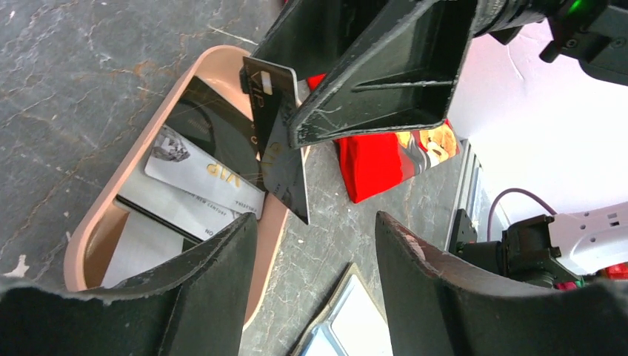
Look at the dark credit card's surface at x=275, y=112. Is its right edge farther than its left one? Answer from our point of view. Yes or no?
no
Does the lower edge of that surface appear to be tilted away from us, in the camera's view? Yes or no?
yes
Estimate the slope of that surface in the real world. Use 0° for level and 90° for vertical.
76 deg
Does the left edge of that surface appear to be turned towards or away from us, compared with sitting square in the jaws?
away from us
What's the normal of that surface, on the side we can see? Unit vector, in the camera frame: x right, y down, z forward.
(-0.78, 0.31, -0.55)
